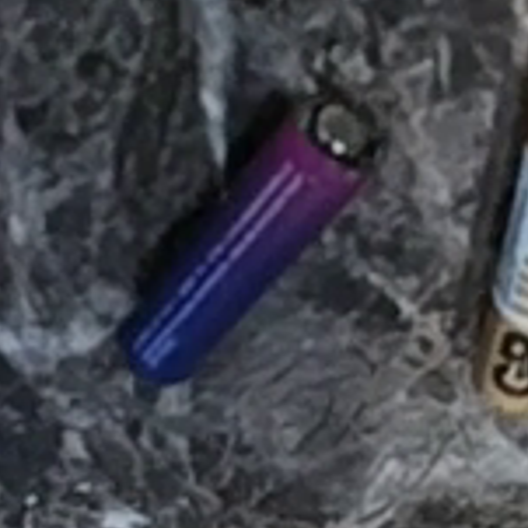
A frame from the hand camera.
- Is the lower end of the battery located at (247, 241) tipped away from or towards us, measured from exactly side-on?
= Away
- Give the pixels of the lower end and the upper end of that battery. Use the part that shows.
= (135, 371) and (358, 109)
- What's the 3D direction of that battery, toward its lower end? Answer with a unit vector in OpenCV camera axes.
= (-0.53, 0.61, 0.58)
